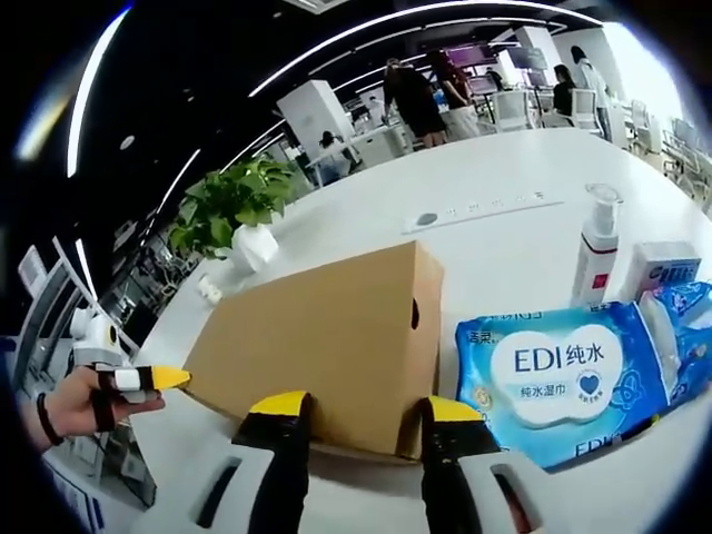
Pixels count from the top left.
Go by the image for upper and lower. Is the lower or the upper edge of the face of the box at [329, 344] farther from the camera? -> The upper edge
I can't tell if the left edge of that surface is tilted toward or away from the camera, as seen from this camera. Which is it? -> Away from the camera
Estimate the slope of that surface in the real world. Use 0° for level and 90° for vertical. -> 5 degrees
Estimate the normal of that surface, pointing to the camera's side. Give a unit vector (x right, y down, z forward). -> [-0.45, -0.68, -0.57]
